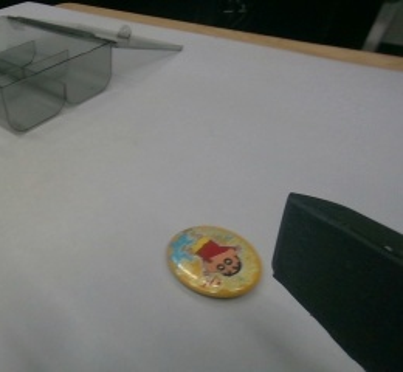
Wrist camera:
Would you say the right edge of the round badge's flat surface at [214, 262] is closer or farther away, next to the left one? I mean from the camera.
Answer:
farther away
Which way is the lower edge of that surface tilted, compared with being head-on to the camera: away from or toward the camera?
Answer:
toward
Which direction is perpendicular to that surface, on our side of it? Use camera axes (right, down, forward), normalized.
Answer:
[0.14, -0.79, -0.60]
